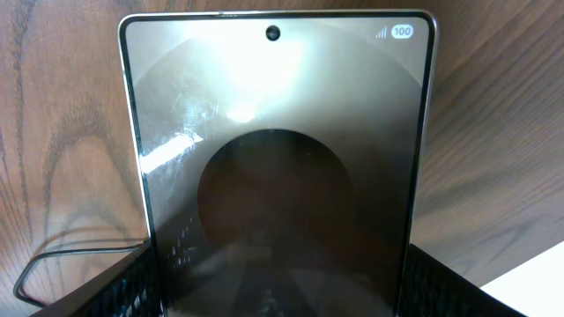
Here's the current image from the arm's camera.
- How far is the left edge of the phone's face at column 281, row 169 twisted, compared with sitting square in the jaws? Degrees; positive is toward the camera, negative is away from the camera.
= -3
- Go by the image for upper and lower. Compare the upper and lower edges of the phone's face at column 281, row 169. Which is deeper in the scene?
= lower
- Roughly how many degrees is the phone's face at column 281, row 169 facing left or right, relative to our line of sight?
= 4 degrees left
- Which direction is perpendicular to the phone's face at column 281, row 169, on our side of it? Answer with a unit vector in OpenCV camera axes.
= [-0.06, 0.27, -0.96]
